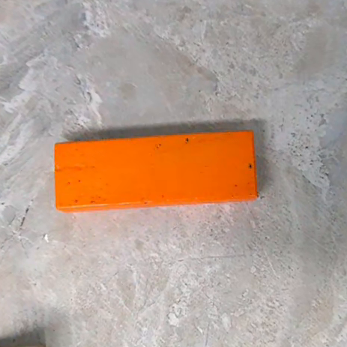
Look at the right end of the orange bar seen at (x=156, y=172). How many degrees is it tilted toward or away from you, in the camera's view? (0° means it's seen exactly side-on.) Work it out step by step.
Ends: right (x=256, y=165); left (x=54, y=178)
Axis, left to right (right, down, forward): x=1.00, y=-0.06, z=-0.03
Result: 4° toward
